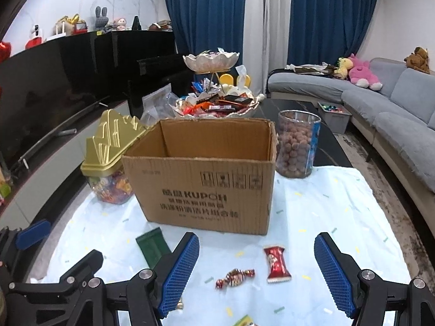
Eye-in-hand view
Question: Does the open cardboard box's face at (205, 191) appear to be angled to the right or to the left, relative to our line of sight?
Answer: Left.

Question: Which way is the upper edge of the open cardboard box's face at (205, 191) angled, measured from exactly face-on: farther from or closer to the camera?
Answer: Closer.

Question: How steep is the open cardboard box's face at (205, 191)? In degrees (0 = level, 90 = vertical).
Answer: 90°.

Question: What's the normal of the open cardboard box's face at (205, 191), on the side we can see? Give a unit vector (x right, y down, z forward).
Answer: [-0.23, 0.56, -0.80]

